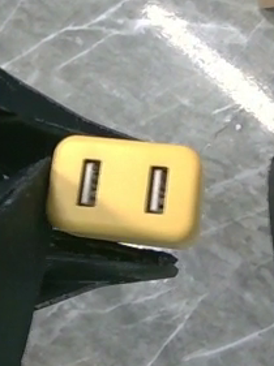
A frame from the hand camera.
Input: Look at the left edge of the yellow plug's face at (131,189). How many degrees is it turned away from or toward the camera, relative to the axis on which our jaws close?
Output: 3 degrees away from the camera
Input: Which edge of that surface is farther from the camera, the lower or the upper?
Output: the upper edge
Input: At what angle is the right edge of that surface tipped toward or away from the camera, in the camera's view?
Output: 9 degrees toward the camera
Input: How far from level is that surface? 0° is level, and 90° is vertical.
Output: 11 degrees
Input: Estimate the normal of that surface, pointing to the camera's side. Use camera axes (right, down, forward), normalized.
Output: x=-0.14, y=-0.16, z=-0.98
